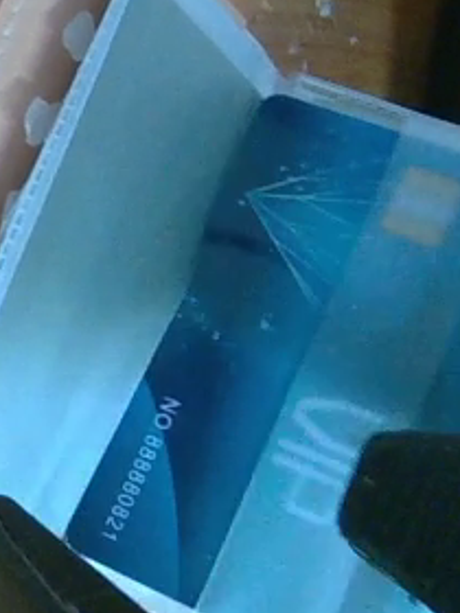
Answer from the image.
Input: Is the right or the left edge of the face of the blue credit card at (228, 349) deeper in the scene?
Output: The right edge
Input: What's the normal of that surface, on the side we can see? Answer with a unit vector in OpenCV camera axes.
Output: (0.24, 0.06, -0.97)
